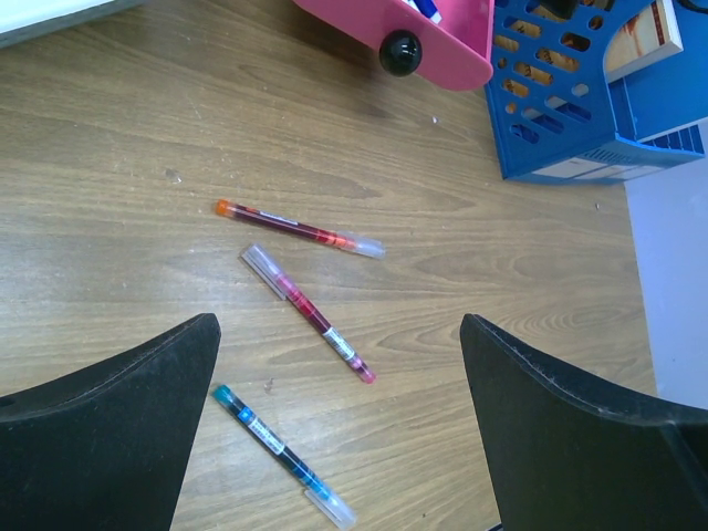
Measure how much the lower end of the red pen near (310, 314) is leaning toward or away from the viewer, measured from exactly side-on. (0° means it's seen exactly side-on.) 19 degrees away
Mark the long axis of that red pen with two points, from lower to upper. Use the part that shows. (373, 380) and (248, 247)
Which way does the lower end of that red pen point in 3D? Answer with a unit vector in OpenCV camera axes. (0.62, 0.72, 0.30)
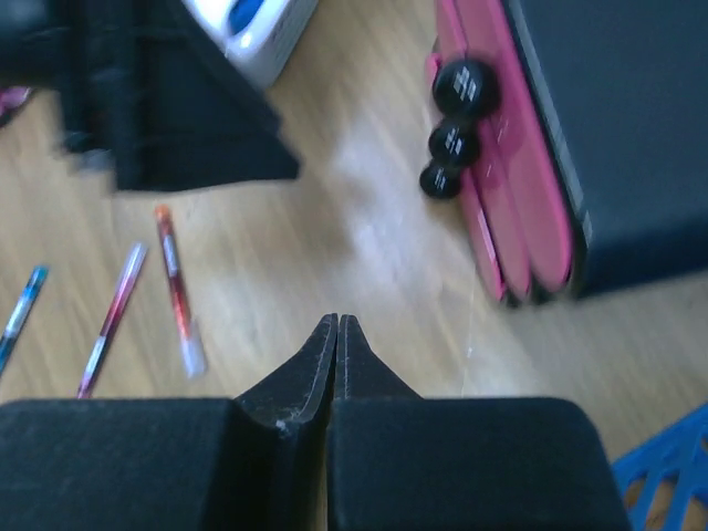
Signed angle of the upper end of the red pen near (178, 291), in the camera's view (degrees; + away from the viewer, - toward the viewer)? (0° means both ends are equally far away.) 11
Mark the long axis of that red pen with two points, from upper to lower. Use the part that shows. (160, 205) and (197, 375)
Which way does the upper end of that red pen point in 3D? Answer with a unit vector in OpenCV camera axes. (-0.27, -0.95, 0.15)
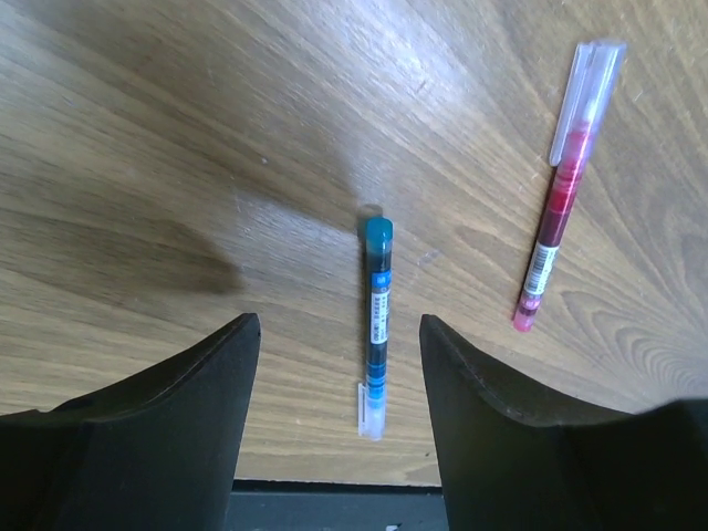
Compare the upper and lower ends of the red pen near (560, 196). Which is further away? Lower
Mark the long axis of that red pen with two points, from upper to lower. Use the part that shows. (602, 39) and (523, 331)
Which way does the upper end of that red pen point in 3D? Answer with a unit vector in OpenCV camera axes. (-0.07, -0.77, -0.64)
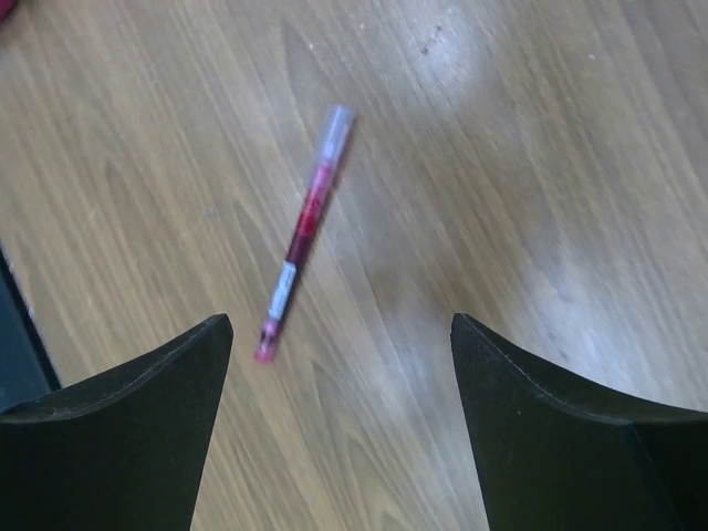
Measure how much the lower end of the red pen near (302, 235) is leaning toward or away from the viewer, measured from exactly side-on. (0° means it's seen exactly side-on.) 10 degrees away
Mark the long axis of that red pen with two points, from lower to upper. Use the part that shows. (261, 362) and (345, 106)
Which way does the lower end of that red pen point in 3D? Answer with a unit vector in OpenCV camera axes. (-0.33, 0.93, 0.19)
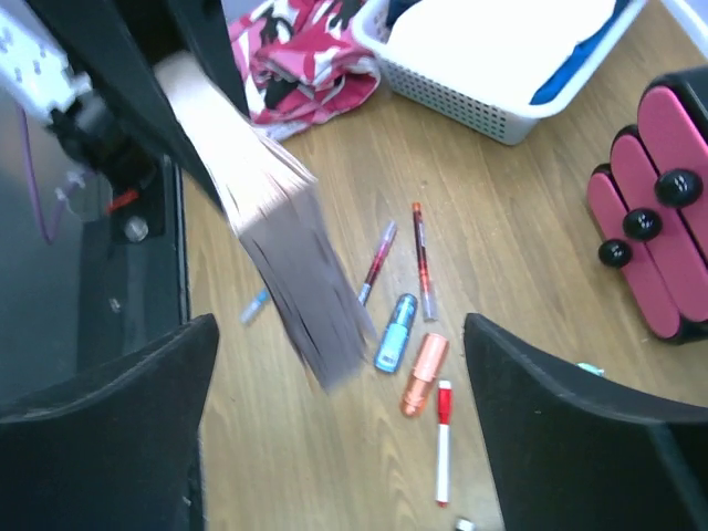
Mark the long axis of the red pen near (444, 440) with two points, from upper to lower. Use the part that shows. (445, 380) and (442, 506)
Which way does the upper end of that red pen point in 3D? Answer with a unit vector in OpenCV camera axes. (0.09, -0.94, 0.33)
